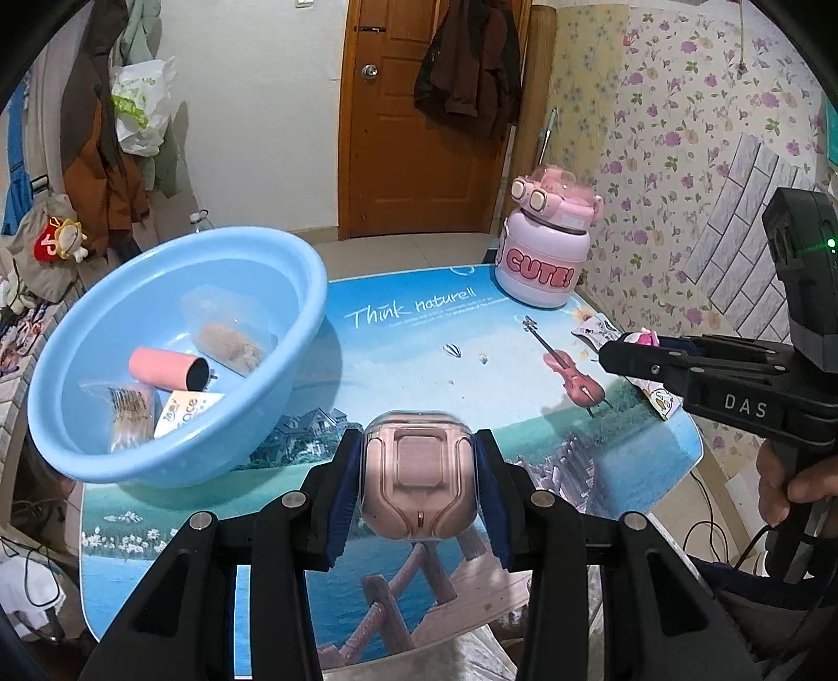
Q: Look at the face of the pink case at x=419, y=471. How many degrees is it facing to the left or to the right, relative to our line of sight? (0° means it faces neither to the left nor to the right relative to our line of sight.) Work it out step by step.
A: Normal (right, down, forward): (0.07, -0.60, -0.80)
Result: to the right by 4 degrees
